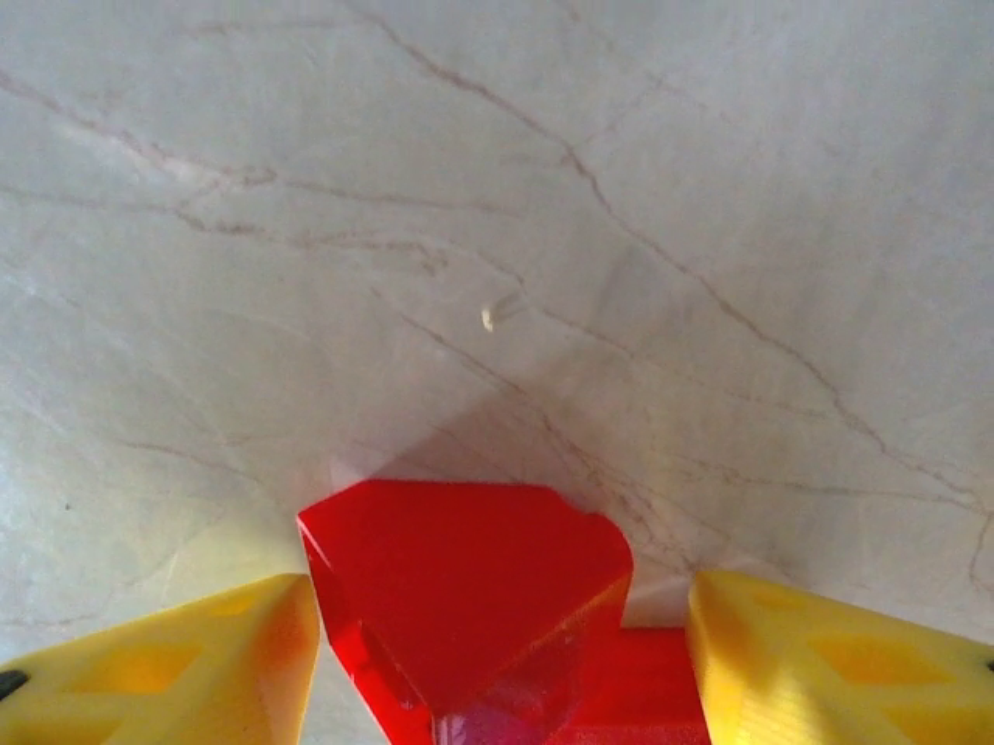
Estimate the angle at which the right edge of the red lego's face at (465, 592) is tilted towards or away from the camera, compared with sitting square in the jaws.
away by 2°
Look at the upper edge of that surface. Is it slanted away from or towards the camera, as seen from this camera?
away
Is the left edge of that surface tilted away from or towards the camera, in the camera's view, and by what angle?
0°
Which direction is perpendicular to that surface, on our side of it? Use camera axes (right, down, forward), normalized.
x=0.03, y=-0.79, z=-0.61
